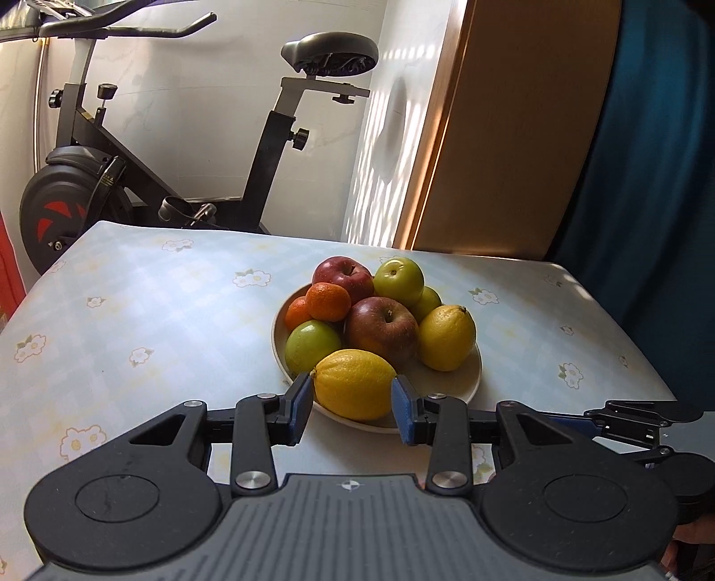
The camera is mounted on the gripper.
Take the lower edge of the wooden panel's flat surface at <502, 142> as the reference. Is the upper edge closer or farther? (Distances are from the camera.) Closer.
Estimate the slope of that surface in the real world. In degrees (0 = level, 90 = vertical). 89 degrees.
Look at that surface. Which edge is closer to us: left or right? Left.
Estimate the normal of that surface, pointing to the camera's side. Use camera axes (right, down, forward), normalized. x=0.15, y=0.61, z=-0.78
